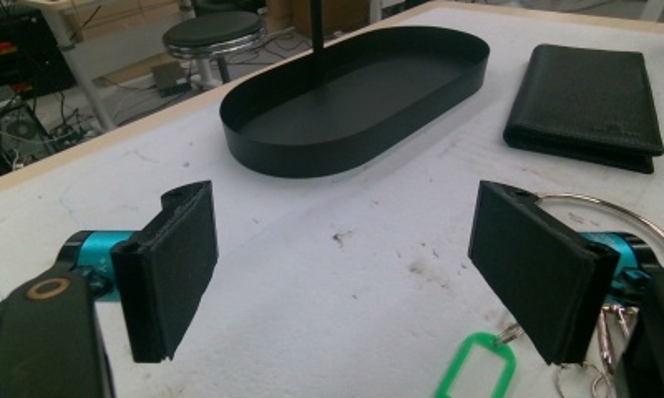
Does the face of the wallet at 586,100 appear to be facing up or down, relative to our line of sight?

up

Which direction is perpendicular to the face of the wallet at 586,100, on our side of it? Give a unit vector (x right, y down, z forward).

(-0.04, -0.75, -0.67)

